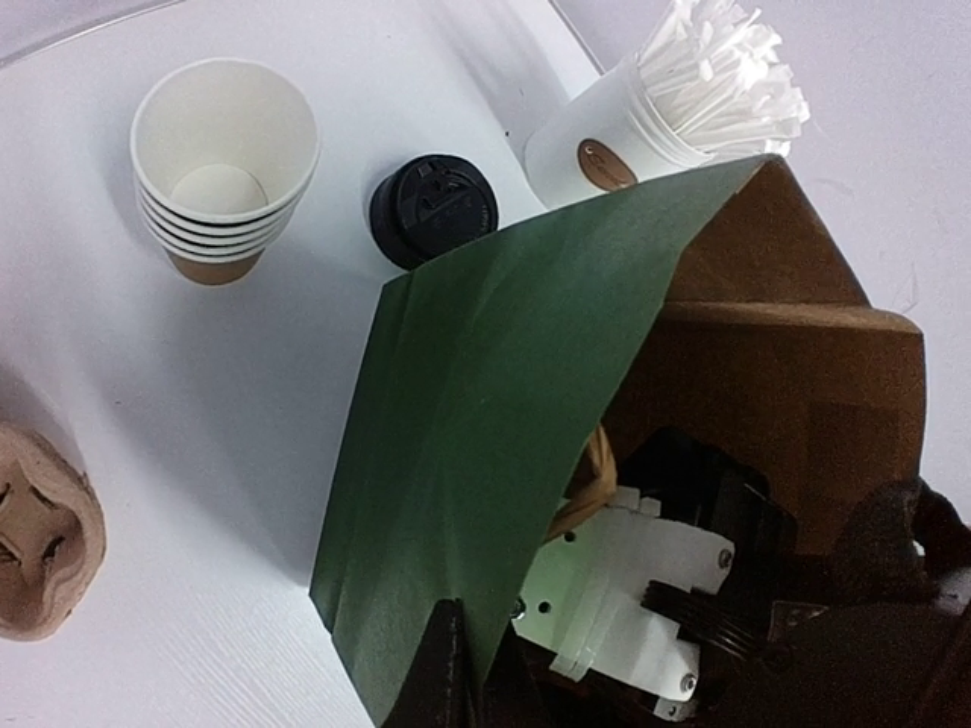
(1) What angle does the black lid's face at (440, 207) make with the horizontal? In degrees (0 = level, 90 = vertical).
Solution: 8°
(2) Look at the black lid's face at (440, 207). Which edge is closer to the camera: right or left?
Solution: Left
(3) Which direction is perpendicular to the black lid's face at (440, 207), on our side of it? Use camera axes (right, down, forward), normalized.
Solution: [0.50, -0.02, -0.86]
